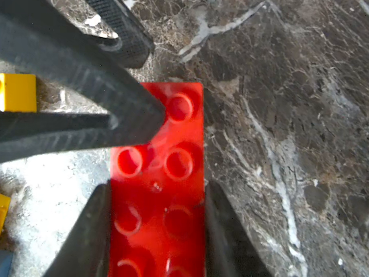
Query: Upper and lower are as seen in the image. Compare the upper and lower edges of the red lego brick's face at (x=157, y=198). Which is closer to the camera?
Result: Upper
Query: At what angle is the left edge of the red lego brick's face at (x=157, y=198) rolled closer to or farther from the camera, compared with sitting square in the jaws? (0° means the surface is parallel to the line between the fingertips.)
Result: 3° farther
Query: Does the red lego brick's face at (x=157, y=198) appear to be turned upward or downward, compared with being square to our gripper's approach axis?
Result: Up
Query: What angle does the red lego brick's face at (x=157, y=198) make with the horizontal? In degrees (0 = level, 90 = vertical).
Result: 6°
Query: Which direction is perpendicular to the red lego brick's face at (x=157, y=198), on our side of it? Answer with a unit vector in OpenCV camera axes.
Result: (0.05, 0.09, -0.99)
